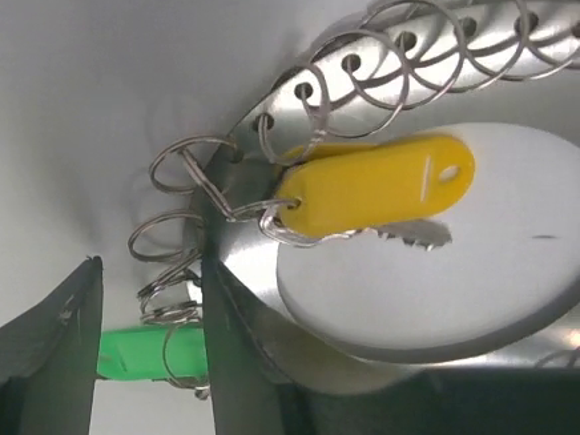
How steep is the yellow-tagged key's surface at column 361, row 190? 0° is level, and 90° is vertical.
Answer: 12°
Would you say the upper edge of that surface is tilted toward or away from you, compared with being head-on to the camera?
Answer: toward
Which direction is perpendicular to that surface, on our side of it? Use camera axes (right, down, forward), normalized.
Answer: [0.04, 0.44, -0.90]
